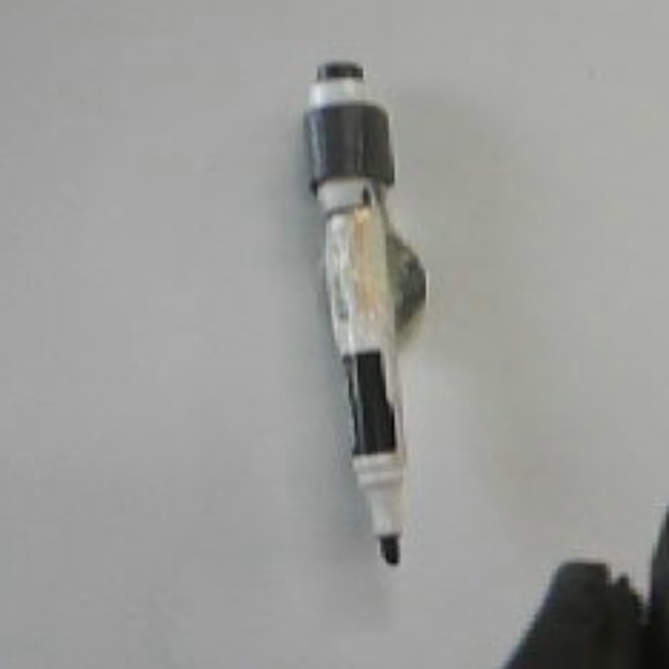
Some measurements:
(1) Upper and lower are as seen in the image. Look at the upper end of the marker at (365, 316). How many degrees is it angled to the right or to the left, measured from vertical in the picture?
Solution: Left by 5°
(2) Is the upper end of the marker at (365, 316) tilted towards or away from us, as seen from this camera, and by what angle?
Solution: Away by 2°
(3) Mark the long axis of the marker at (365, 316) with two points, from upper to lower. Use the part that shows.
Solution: (341, 63) and (388, 565)
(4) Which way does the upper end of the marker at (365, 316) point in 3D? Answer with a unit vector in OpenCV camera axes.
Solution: (-0.09, -1.00, 0.03)
